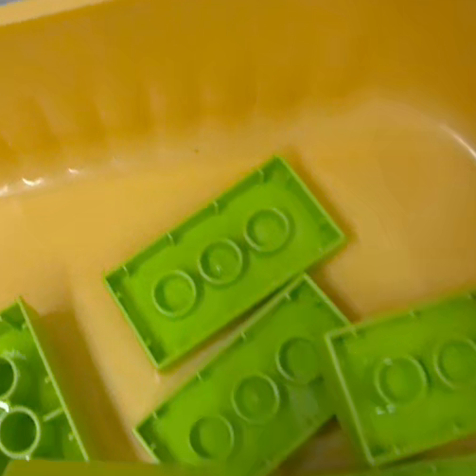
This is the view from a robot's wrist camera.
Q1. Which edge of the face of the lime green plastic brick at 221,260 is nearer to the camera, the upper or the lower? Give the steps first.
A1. Normal (right, down, forward): [-0.01, -0.34, -0.94]
Result: The lower edge.

